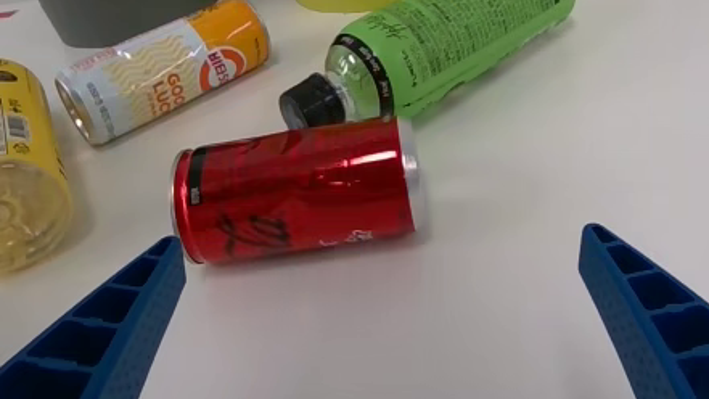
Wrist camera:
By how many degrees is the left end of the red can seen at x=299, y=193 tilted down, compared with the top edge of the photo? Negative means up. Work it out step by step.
Ends: left x=171, y=208; right x=420, y=177
Result: 7
